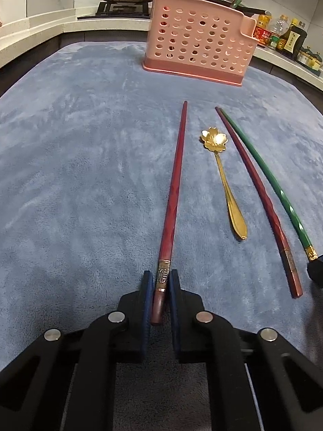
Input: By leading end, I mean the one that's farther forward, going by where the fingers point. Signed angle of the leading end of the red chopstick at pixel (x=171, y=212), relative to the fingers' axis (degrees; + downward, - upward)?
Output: -45
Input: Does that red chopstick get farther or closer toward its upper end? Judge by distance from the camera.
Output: Farther
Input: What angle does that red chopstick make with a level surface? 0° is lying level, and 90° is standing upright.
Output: 0 degrees
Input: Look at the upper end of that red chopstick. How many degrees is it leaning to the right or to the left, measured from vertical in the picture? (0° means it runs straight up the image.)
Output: Right by 8 degrees
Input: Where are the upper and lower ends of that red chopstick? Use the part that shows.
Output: (x=185, y=100) and (x=155, y=324)
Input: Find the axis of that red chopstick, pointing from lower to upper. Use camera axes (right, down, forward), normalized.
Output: (0.14, -0.84, 0.52)
